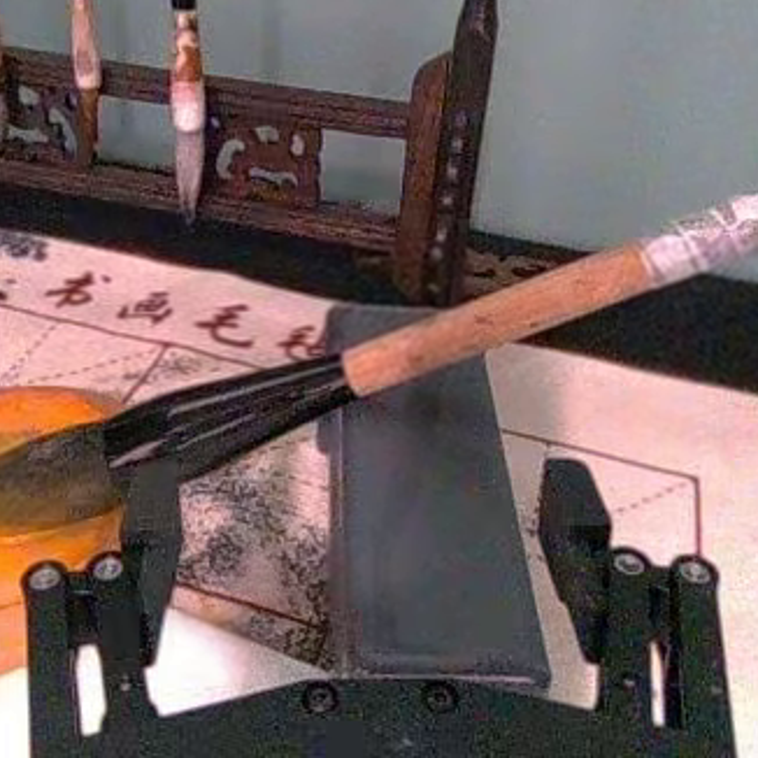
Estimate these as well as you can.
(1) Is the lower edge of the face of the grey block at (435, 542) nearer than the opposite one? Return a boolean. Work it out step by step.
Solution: Normal (right, down, forward): (0.04, -0.78, -0.63)
Result: True
